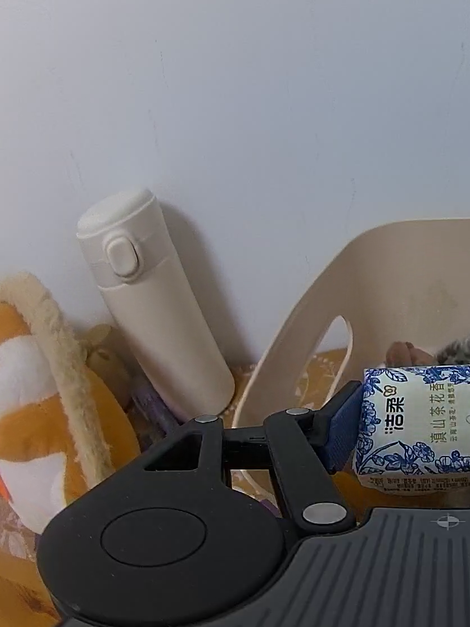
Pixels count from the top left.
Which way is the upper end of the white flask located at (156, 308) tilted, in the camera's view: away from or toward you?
Toward.
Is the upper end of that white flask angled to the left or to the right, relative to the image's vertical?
Left.
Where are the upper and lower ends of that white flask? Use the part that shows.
(114, 194) and (212, 416)
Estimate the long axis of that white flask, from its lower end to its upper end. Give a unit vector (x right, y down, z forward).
[-0.31, -0.80, -0.51]
